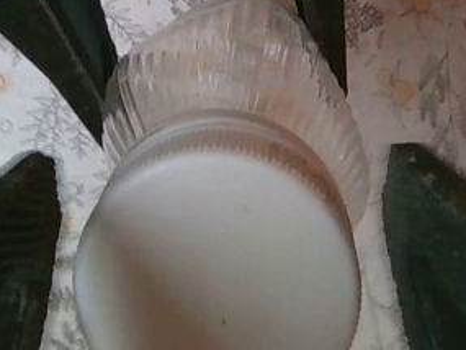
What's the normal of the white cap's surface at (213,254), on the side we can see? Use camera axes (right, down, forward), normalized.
[-0.01, 0.34, -0.94]
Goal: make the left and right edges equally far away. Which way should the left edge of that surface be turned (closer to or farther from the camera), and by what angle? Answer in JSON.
{"turn": "closer", "degrees": 3}
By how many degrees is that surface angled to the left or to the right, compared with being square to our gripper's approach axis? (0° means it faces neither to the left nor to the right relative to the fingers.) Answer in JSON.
{"direction": "left", "degrees": 2}
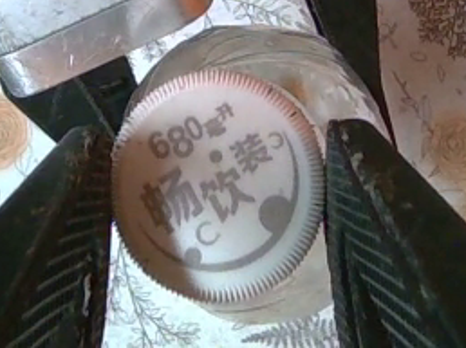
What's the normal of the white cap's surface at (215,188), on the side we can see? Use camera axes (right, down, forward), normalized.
[-0.08, 0.16, -0.98]
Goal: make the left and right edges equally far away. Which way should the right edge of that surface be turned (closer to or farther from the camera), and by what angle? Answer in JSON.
{"turn": "farther", "degrees": 6}
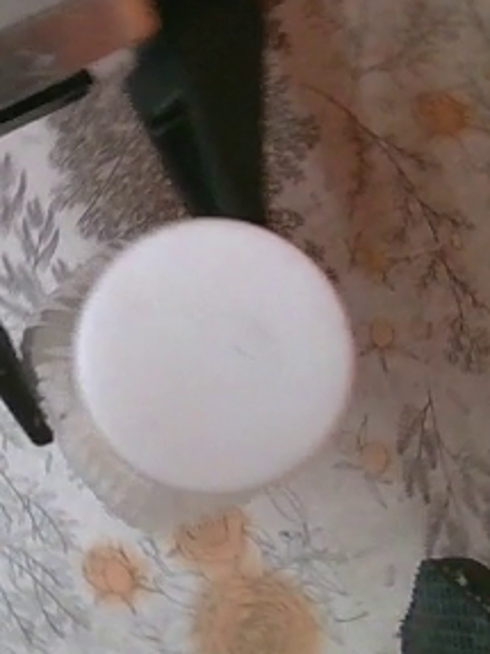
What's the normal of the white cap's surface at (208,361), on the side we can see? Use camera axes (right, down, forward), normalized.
[0.23, -0.06, -0.97]
